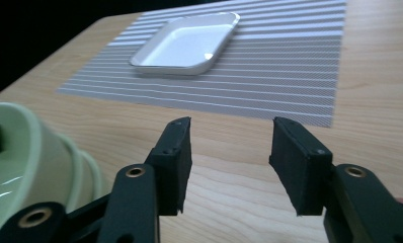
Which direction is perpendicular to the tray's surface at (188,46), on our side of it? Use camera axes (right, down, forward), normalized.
x=-0.33, y=-0.63, z=-0.70

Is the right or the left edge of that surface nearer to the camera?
Right.

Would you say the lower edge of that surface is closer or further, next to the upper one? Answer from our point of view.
Closer.

